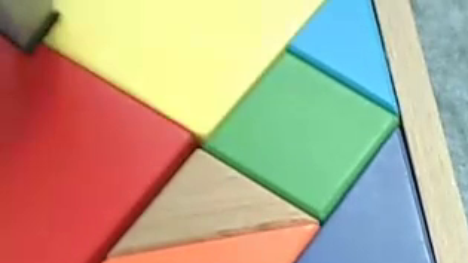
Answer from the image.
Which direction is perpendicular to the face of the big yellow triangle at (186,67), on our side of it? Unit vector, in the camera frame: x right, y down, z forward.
[-0.20, -0.57, -0.80]
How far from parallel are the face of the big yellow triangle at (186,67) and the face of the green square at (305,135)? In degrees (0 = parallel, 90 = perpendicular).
2°
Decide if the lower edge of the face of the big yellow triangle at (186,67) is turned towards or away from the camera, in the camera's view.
Towards the camera
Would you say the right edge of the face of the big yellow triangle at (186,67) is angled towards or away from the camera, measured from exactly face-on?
Towards the camera
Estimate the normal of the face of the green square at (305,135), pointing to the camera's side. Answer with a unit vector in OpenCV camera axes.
[-0.20, -0.54, -0.81]
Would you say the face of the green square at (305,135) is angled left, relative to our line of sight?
Yes
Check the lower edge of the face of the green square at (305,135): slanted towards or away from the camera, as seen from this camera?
Towards the camera
